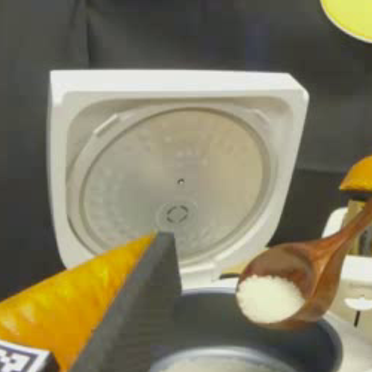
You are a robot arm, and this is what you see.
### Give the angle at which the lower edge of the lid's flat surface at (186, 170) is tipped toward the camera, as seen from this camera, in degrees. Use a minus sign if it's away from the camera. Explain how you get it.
Normal (right, down, forward): x=0.40, y=0.56, z=-0.72
Result: -36

